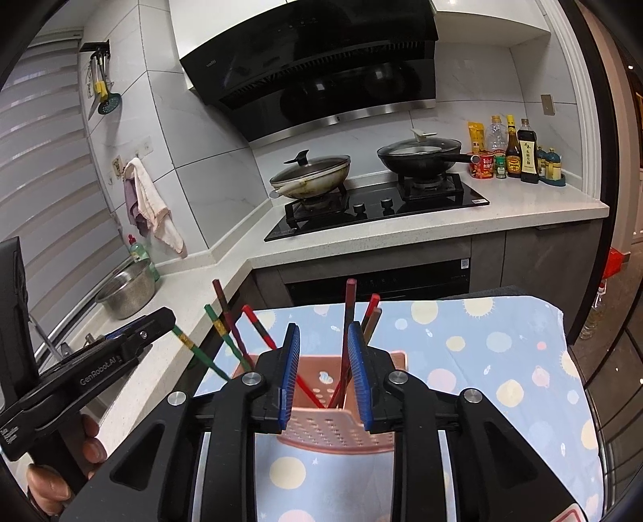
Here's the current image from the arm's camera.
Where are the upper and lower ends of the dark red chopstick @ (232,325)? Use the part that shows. (214,279) and (251,369)
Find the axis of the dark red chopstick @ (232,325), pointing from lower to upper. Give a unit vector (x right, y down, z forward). (-0.31, -0.95, -0.10)
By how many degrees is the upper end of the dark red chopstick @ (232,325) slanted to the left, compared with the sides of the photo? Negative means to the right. 23
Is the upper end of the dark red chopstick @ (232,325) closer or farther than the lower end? Closer
